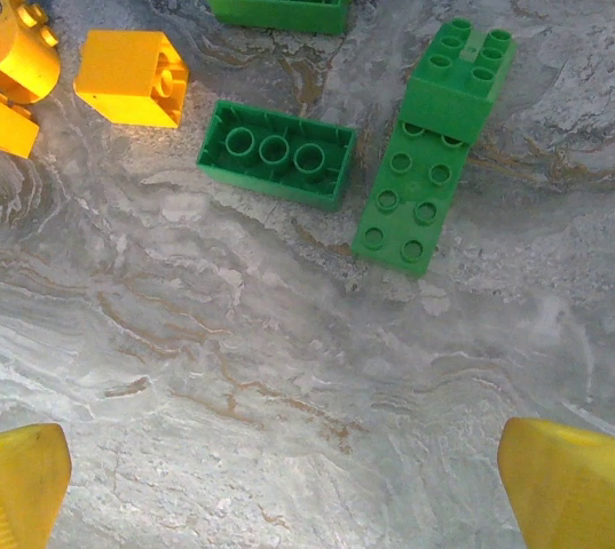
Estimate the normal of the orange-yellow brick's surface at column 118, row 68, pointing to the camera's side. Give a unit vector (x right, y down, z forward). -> [-0.11, -0.10, -0.99]
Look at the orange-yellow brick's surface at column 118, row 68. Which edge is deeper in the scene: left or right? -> Left
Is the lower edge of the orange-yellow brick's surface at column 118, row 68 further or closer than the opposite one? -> Closer
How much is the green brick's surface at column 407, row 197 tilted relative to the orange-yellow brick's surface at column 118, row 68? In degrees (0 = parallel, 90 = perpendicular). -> 2 deg
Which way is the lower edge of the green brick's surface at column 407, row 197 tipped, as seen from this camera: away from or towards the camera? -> Towards
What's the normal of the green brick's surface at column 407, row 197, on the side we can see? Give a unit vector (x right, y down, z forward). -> [-0.15, -0.09, -0.98]
